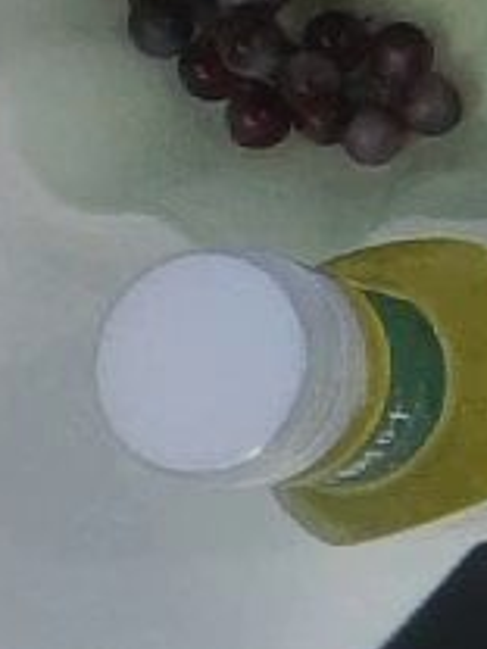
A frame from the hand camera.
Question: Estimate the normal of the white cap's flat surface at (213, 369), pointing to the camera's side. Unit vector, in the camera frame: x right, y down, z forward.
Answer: (-0.45, -0.08, -0.89)

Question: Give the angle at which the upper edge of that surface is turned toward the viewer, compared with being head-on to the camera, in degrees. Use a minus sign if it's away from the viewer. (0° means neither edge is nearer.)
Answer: -4

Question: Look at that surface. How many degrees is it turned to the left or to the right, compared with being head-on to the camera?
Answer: 28 degrees left

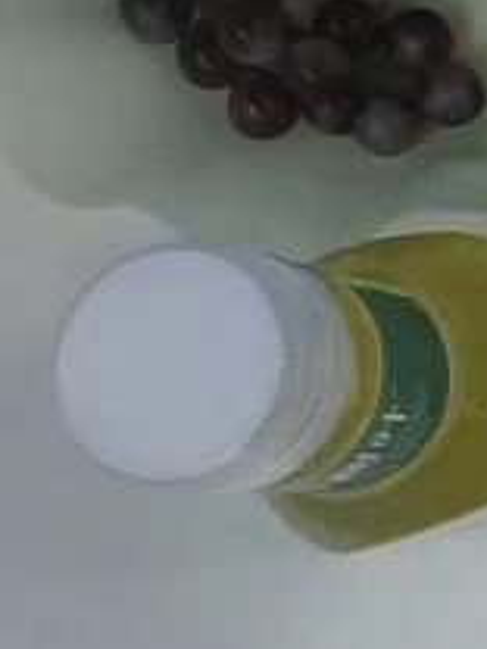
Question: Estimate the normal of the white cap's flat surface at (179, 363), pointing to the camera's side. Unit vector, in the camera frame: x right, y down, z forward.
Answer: (-0.46, -0.10, -0.88)

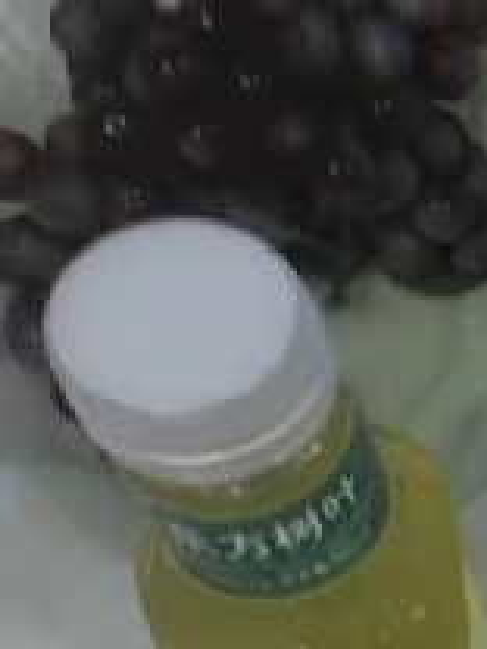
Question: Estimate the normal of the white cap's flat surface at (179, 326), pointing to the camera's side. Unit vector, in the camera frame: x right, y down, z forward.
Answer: (-0.22, -0.56, -0.80)

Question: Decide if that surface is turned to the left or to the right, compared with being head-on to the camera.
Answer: left

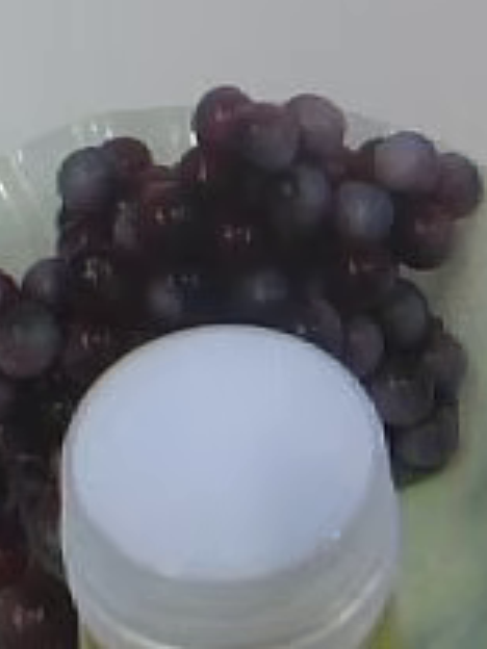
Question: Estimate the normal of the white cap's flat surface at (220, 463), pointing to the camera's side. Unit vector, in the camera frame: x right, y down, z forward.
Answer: (-0.05, -0.66, -0.75)

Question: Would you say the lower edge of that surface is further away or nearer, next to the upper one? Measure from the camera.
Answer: nearer

